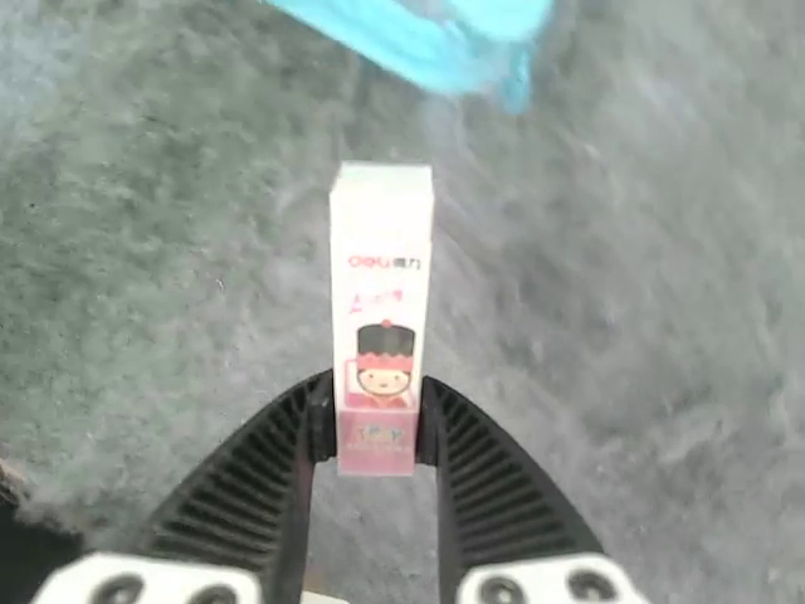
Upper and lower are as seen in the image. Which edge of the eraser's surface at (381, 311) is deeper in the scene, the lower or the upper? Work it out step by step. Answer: Normal (right, down, forward): [-0.04, 0.49, -0.87]
Result: Lower.
